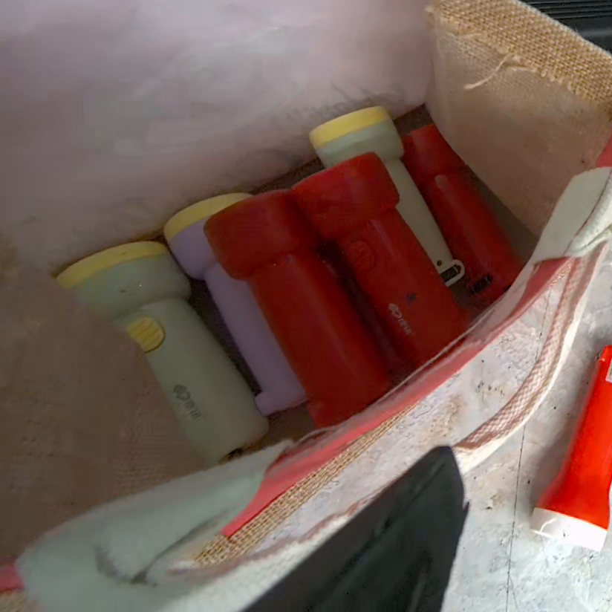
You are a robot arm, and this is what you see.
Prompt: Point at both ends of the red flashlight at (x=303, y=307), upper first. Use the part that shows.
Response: (x=241, y=200) and (x=362, y=409)

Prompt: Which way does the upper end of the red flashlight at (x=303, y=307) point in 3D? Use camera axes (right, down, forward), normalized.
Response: (-0.48, -0.88, 0.06)

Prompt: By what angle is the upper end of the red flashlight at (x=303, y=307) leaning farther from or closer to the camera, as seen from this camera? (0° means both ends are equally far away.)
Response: farther by 3°

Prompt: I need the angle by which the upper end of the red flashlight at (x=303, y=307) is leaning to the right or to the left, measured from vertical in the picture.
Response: left by 30°

